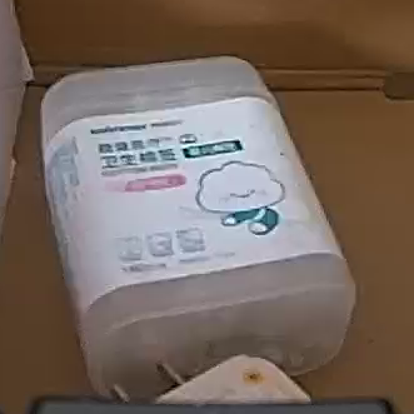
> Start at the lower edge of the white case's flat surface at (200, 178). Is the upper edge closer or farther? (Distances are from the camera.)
Farther
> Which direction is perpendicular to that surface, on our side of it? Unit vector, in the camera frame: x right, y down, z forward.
x=0.03, y=-0.66, z=-0.75
